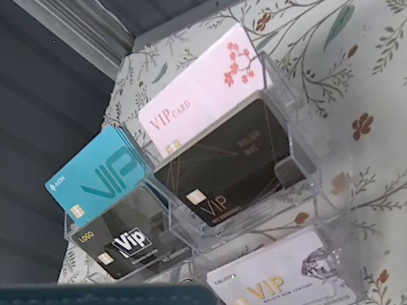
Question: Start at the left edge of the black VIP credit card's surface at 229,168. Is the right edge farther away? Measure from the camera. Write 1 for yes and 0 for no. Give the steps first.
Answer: Normal (right, down, forward): (-0.19, 0.63, -0.75)
Result: 0

